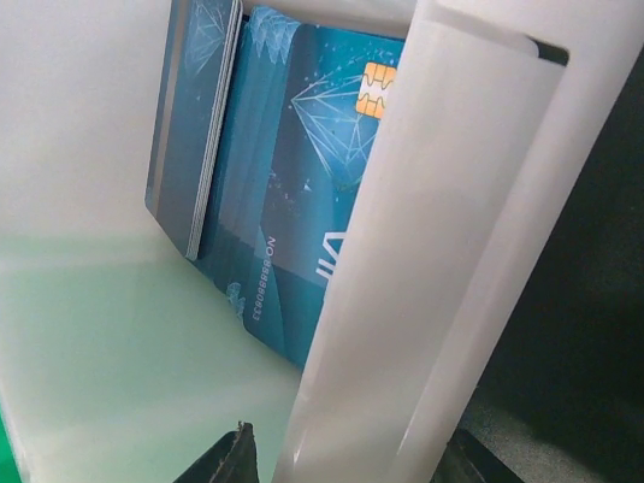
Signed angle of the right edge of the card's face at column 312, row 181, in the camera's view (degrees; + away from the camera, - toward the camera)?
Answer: -47
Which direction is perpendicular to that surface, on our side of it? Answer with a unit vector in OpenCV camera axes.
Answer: (-0.72, 0.04, -0.70)
